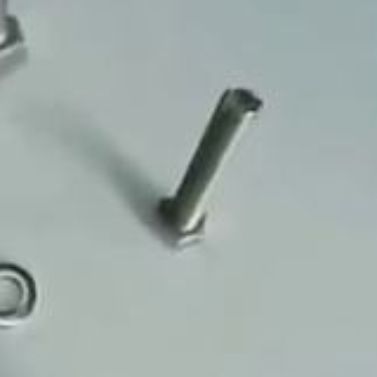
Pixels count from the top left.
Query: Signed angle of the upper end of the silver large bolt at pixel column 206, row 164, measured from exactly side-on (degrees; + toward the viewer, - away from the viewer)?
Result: 51
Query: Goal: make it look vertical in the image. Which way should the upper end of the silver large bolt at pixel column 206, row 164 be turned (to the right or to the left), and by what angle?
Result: Turn it to the left by 25°.
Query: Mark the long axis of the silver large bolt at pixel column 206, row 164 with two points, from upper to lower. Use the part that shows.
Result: column 241, row 87 and column 169, row 241
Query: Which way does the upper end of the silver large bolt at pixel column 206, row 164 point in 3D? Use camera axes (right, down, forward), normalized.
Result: (0.26, -0.55, -0.80)
